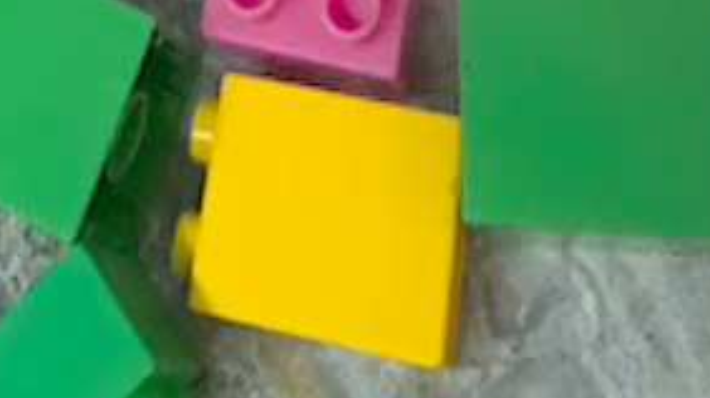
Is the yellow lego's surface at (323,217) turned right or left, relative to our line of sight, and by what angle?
11° left
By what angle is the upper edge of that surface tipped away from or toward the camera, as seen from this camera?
4° away
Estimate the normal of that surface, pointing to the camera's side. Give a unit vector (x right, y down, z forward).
x=-0.17, y=-0.07, z=-0.98
